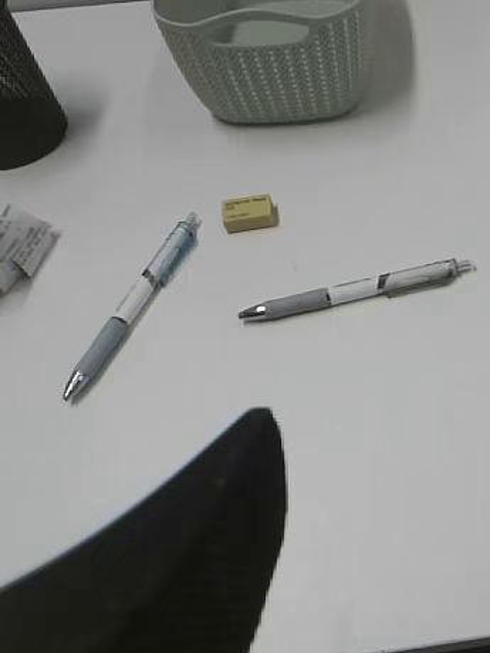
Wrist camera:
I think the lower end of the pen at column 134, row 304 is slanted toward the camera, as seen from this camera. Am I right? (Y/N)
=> Y
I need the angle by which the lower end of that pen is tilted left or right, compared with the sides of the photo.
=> Left by 36 deg
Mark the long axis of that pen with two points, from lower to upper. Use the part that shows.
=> column 65, row 399 and column 198, row 215
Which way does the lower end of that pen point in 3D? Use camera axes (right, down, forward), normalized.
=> [-0.42, 0.77, -0.47]
